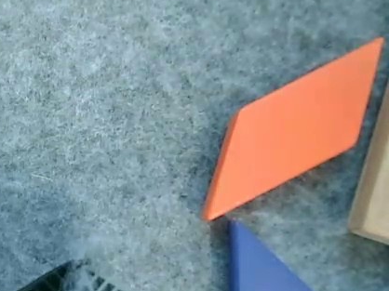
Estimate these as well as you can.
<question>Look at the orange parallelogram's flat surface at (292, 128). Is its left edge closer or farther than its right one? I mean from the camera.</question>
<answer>closer</answer>
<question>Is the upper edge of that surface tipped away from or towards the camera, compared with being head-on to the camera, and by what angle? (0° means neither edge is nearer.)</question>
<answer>away by 14 degrees</answer>
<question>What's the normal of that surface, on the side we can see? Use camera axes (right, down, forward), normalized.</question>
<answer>(0.21, -0.20, -0.96)</answer>
